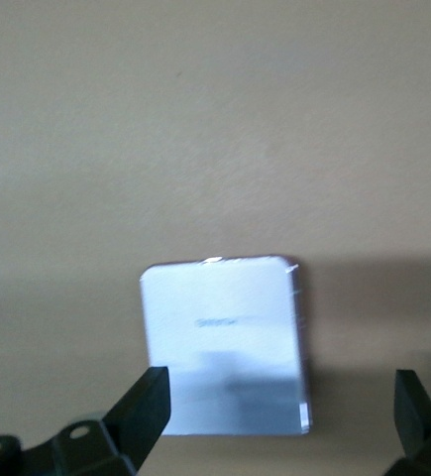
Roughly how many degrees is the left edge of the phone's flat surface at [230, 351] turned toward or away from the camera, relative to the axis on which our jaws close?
6° away
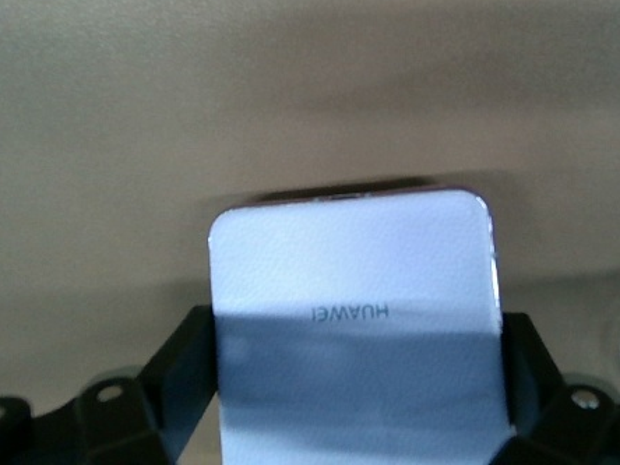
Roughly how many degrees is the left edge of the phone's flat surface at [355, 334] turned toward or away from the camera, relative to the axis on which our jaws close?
3° away
